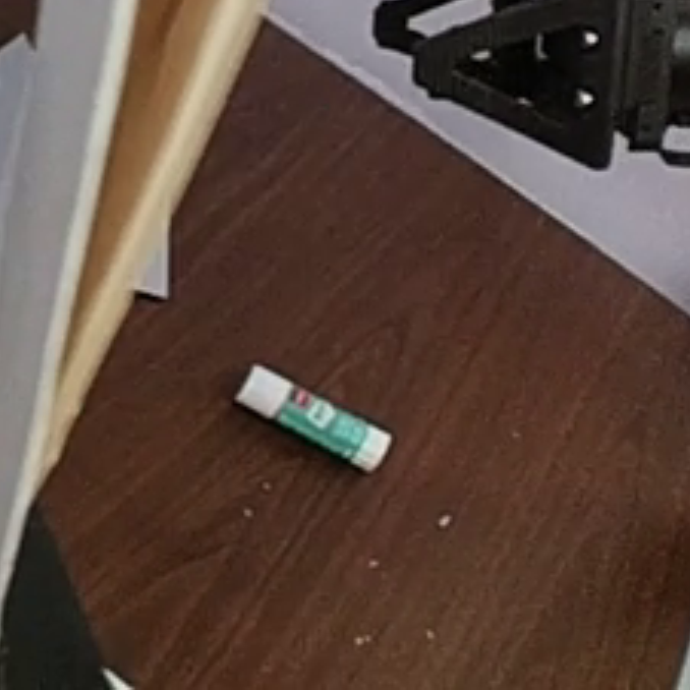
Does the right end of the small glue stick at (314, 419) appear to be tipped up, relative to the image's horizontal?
no
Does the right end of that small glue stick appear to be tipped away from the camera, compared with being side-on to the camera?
yes
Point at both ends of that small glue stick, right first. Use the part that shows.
(385, 455) and (243, 382)
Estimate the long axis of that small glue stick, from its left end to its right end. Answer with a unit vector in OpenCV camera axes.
(0.87, 0.46, 0.16)
